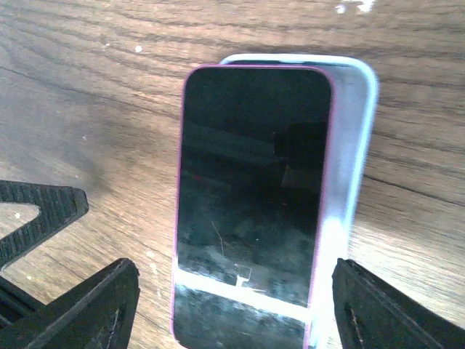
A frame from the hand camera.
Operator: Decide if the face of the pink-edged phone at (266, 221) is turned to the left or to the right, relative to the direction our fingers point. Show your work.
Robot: Normal (right, down, forward): (-0.34, 0.09, -0.94)
Fingers: (0.01, -0.42, 0.91)
Result: to the left
